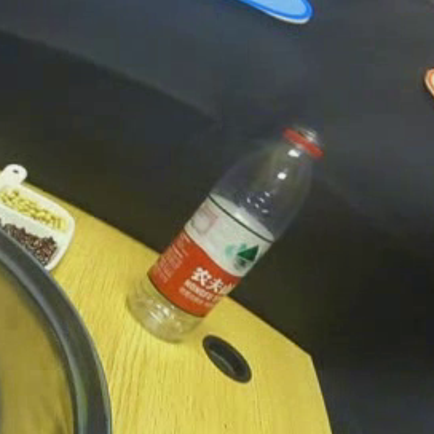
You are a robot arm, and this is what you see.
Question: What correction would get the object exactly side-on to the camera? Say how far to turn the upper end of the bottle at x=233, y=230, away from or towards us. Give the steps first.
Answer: Ends: upper x=307, y=127; lower x=151, y=332
Axis, lower to upper (right, down, forward): [0.57, -0.82, -0.01]
Result: turn it away from us by 1°

